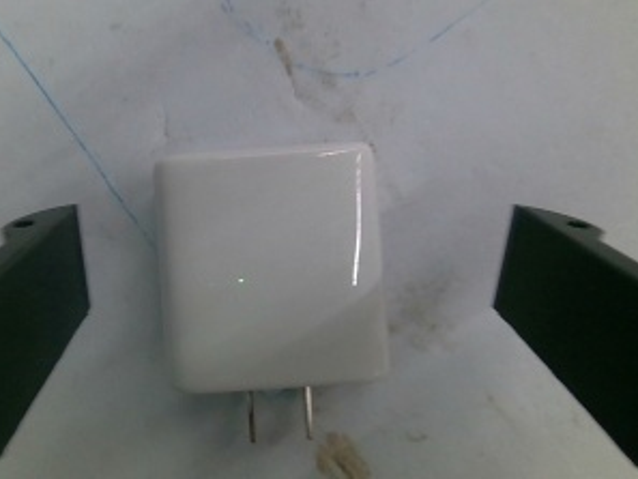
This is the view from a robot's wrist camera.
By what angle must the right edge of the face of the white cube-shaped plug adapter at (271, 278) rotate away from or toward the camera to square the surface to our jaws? Turn it 2 degrees away from the camera.
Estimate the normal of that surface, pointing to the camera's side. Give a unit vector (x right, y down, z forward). x=0.12, y=-0.01, z=-0.99
